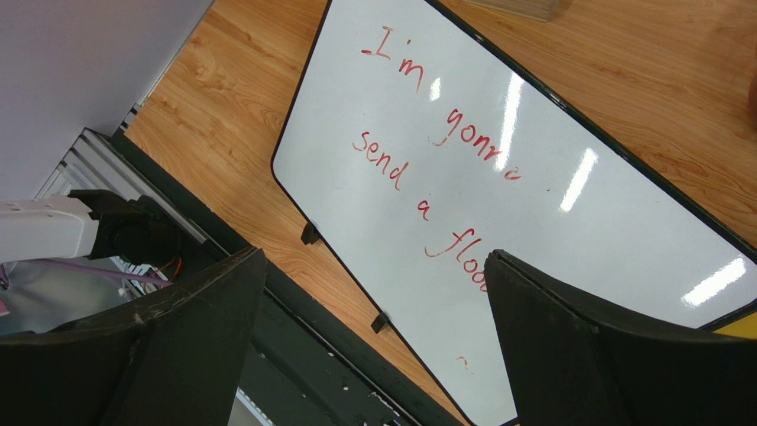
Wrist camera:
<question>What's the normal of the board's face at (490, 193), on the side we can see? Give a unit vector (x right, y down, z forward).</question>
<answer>(-0.64, 0.25, -0.72)</answer>
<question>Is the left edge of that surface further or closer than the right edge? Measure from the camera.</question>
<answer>Further.</answer>
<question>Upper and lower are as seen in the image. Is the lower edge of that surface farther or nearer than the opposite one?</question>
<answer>Farther.</answer>
